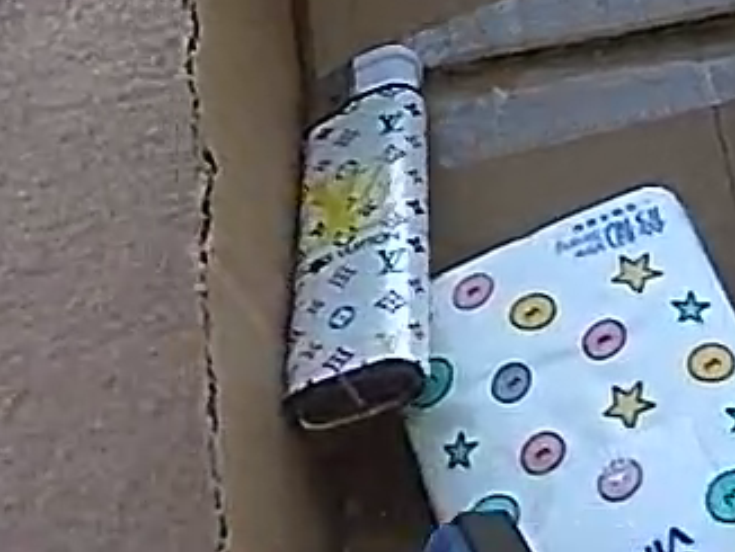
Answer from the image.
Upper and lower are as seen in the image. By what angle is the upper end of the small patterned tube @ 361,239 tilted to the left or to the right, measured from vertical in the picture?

4 deg to the right

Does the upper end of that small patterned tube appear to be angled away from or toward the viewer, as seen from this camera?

away from the viewer

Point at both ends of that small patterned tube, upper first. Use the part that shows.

372,43 and 347,434

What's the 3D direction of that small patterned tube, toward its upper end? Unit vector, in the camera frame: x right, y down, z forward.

[0.04, -0.70, 0.72]

